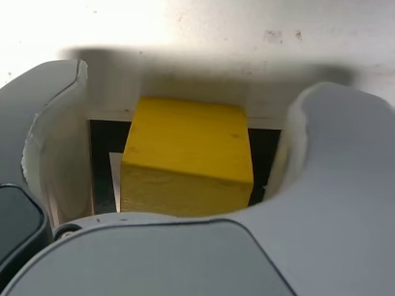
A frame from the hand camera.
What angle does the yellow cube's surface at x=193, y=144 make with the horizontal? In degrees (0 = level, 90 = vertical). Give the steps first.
Normal (right, down, forward): [0.16, -0.77, -0.62]
Up: [-0.04, 0.65, -0.76]
Result: 88 deg
